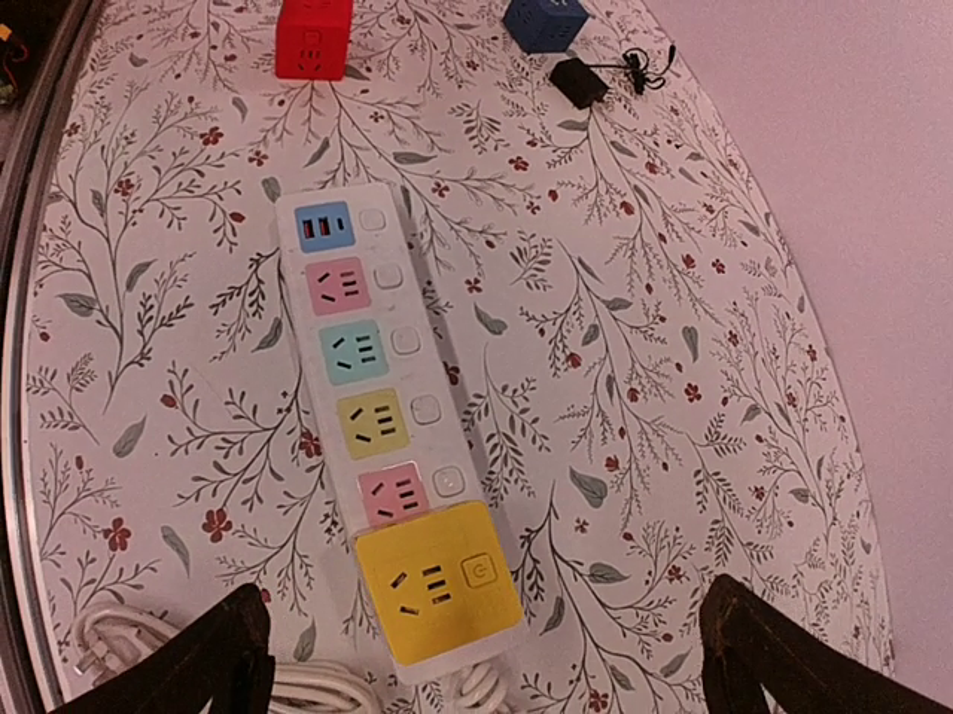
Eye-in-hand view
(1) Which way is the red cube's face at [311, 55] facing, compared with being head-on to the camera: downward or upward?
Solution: Downward.
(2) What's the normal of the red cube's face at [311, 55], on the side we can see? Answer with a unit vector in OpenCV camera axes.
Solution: (0.12, 0.95, -0.30)
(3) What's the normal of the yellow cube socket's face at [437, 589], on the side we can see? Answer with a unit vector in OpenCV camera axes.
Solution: (0.28, -0.32, -0.90)
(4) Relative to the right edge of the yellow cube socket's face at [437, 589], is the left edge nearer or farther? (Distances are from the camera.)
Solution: Nearer.
